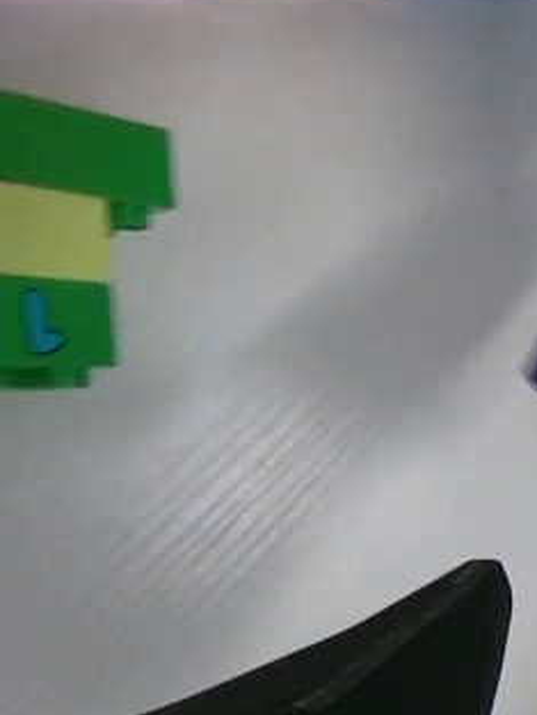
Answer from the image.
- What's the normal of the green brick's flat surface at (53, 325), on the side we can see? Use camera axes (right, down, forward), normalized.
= x=0.54, y=-0.06, z=-0.84
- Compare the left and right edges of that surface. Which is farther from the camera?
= the right edge
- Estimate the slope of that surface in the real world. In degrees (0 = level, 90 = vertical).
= 0°
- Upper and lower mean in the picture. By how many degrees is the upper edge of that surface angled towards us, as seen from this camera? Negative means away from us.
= -5
